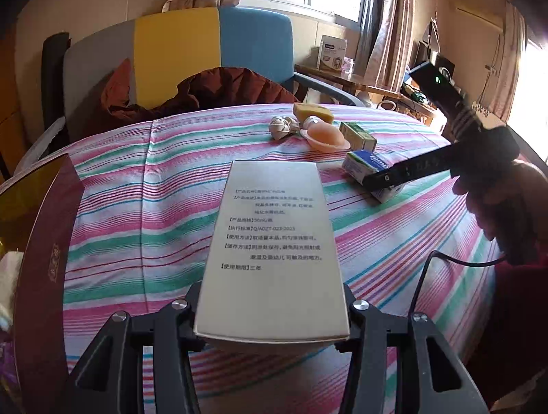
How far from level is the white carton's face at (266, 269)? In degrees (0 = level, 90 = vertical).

6 degrees.

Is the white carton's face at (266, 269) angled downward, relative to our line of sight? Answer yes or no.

No.

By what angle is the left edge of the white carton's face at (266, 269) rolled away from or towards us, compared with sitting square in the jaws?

1 degree away.

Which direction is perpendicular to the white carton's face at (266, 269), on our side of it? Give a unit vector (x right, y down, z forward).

(0.01, -0.71, -0.71)

